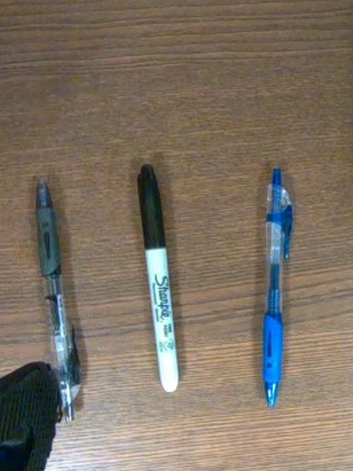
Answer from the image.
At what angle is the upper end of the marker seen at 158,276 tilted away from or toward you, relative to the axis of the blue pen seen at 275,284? 1 deg toward me
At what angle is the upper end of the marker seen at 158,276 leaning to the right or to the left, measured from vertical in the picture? 6 deg to the left
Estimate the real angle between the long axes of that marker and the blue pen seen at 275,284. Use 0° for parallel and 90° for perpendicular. 10 deg
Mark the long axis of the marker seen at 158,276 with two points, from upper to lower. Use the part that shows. 145,165 and 171,391
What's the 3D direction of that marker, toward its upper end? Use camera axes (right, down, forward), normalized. [-0.11, -0.99, 0.03]
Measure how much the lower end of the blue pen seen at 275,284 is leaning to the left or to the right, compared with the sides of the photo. 3 deg to the left
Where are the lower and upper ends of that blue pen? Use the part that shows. 269,406 and 280,169
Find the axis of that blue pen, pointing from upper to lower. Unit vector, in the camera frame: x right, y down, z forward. [-0.06, 1.00, -0.05]
